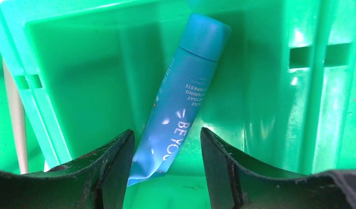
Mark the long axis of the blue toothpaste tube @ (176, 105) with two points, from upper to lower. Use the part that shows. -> (211, 18) and (141, 191)
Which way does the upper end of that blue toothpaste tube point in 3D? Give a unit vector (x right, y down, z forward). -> (0.35, -0.85, -0.41)
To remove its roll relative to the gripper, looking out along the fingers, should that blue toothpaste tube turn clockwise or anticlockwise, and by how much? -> Turn it 20 degrees anticlockwise
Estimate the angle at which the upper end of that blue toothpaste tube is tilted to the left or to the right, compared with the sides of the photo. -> 22 degrees to the right
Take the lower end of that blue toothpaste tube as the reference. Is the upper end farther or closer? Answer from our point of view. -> Closer
